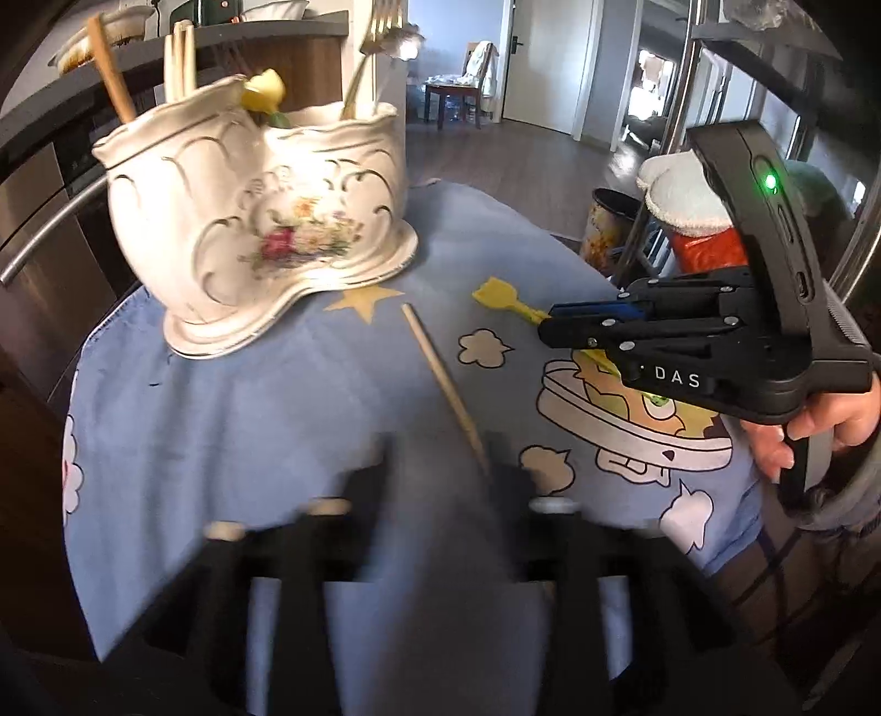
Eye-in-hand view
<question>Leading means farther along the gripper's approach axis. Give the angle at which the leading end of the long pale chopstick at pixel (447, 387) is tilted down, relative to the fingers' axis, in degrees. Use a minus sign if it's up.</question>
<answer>-37</answer>
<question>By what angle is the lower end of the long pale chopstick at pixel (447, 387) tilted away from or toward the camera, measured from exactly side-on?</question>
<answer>32 degrees toward the camera</answer>
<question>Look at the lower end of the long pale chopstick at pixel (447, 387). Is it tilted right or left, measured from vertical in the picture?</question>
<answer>right</answer>
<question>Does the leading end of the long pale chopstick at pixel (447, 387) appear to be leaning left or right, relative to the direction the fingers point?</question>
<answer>left</answer>
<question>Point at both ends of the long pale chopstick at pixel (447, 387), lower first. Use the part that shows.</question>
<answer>(490, 471) and (404, 303)</answer>
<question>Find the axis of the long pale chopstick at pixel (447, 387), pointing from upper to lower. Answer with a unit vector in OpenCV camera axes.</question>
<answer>x=0.39, y=0.73, z=-0.57</answer>
